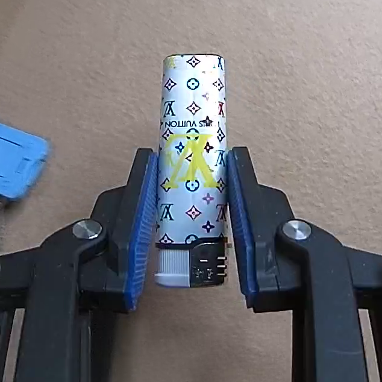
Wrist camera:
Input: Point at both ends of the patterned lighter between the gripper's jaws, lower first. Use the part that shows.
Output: column 192, row 287 and column 193, row 54
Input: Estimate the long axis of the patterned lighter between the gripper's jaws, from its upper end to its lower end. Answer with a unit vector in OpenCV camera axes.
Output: x=0.00, y=1.00, z=-0.07
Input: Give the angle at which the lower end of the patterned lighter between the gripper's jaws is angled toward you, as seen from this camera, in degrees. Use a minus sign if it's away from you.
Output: 8
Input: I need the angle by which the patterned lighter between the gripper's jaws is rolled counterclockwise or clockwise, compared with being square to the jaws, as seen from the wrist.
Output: 0°
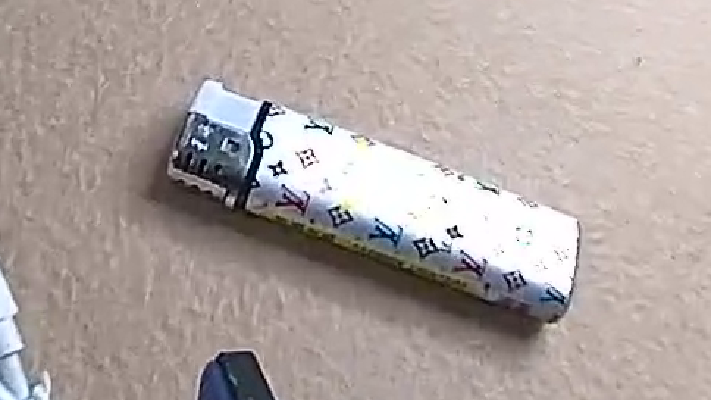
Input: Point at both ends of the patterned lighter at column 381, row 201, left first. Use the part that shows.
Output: column 182, row 123 and column 577, row 281
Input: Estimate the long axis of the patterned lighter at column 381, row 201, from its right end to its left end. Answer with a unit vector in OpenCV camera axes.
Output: x=-0.93, y=-0.37, z=-0.05
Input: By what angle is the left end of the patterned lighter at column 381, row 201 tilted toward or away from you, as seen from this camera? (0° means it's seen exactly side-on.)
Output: toward by 4°
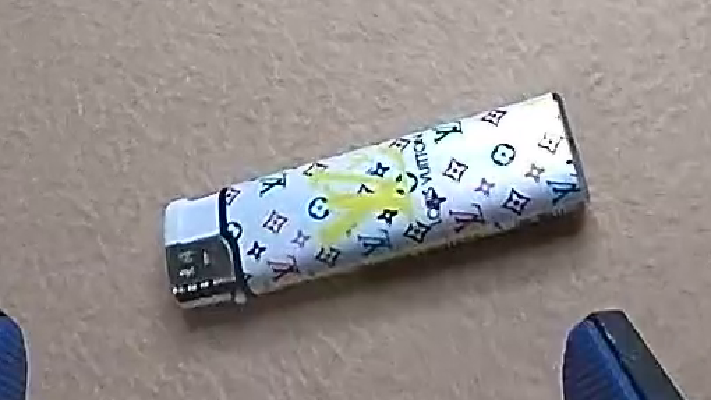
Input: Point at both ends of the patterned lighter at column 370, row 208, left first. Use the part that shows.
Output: column 162, row 262 and column 577, row 148
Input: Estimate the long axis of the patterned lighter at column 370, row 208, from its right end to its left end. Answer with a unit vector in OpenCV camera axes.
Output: x=-0.93, y=0.26, z=0.25
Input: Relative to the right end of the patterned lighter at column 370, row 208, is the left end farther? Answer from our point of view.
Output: yes
